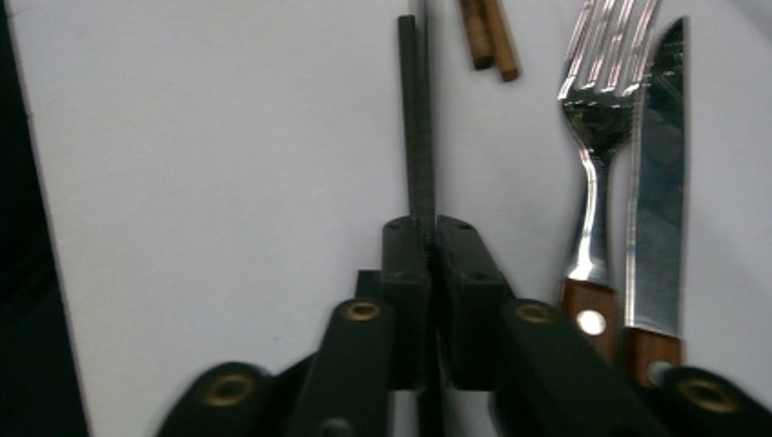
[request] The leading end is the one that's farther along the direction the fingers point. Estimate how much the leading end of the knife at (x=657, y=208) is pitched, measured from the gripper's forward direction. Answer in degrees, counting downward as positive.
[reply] -53
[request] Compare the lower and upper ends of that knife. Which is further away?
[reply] the upper end
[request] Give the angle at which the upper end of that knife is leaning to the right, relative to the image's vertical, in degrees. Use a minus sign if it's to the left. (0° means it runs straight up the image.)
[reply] 3
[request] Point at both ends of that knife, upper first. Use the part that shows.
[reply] (x=668, y=22) and (x=646, y=386)
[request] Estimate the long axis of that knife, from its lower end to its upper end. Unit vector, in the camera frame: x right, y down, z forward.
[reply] [0.28, -0.91, 0.32]
